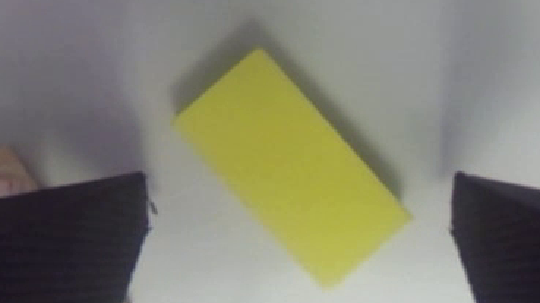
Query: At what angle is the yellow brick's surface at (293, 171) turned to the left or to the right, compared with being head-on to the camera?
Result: 4° right
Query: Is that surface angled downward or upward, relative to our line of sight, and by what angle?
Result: 8° down
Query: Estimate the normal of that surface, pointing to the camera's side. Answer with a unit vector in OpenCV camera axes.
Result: x=0.03, y=0.12, z=-0.99
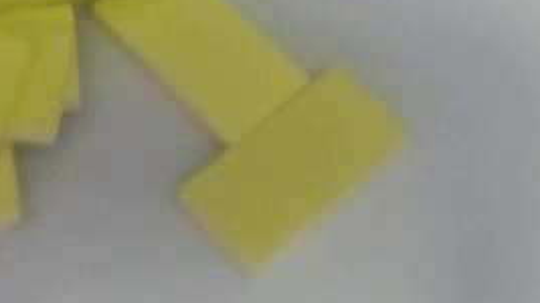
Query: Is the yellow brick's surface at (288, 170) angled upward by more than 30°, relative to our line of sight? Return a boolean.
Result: false
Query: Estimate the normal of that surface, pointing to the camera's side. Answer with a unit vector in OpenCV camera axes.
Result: x=0.08, y=-0.36, z=-0.93
